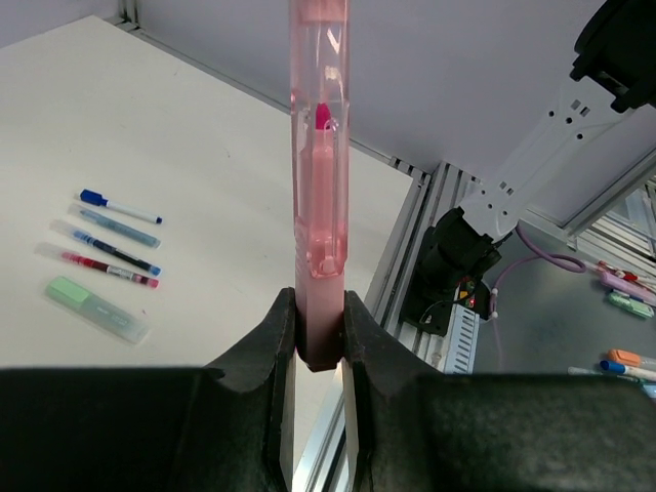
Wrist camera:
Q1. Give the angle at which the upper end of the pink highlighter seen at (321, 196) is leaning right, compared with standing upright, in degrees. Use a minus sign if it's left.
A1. -26

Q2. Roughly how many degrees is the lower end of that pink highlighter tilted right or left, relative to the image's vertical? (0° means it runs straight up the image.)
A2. 1° right.

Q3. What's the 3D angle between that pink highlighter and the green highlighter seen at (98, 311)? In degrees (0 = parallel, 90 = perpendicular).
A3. 61°.

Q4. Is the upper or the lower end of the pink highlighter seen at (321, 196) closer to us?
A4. The upper end.

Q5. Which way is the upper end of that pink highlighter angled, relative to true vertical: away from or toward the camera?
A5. Away from the camera.

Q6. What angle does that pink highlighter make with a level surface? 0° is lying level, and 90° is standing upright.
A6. 54°.

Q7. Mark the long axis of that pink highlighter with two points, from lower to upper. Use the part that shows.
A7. (323, 371) and (318, 0)

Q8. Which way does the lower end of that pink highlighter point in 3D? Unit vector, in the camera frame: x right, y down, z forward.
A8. [0.01, 0.94, 0.34]

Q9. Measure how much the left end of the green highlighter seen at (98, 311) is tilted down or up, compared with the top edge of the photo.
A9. 30° up.

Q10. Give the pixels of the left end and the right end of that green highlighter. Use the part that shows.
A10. (50, 283) and (143, 337)

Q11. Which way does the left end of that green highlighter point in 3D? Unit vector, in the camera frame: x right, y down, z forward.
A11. [-0.87, -0.50, 0.00]

